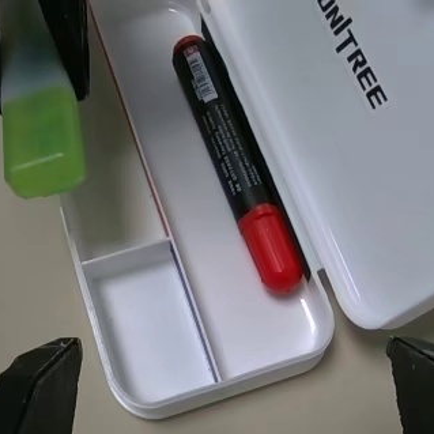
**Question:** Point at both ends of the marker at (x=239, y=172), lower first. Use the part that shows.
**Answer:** (x=289, y=293) and (x=183, y=38)

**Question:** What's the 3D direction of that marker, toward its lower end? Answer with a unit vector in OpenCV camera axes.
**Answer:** (0.34, 0.84, -0.42)

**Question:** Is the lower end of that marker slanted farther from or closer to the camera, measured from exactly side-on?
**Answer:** Closer.

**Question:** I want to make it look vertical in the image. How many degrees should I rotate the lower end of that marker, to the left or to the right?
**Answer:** Turn it 23° left.

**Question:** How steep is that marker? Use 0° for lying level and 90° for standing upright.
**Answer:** 2°.

